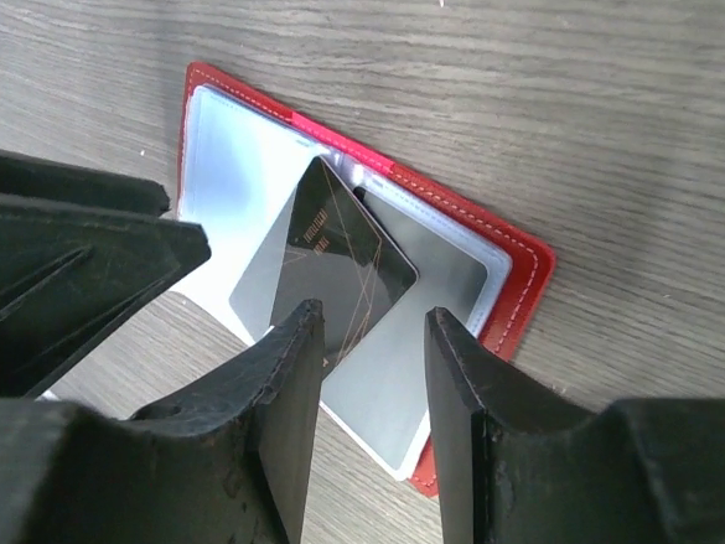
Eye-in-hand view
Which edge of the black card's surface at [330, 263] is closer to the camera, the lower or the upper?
upper
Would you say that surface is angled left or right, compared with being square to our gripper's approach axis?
left
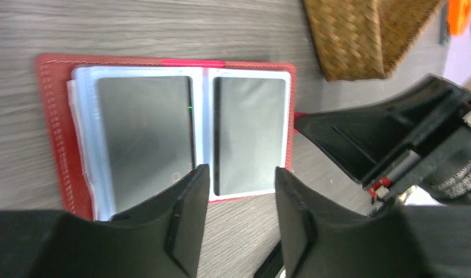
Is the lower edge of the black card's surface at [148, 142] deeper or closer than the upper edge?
deeper
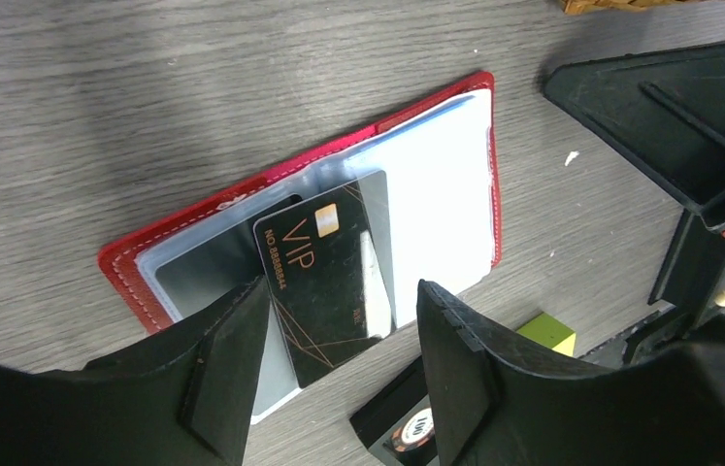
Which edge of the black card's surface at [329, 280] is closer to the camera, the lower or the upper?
upper
